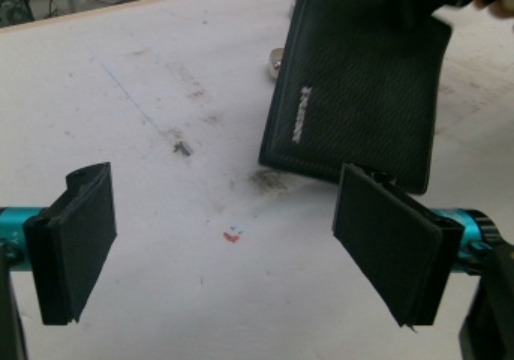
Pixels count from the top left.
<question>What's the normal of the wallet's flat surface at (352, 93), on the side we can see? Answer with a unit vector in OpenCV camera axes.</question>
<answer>x=0.24, y=-0.17, z=-0.96</answer>
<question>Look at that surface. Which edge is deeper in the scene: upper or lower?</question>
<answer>upper</answer>
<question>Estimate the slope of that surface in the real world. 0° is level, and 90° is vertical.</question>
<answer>33°</answer>
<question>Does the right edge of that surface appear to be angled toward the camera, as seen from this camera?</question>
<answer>no</answer>
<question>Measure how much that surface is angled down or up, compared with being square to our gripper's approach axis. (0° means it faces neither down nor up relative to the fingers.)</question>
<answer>27° up</answer>
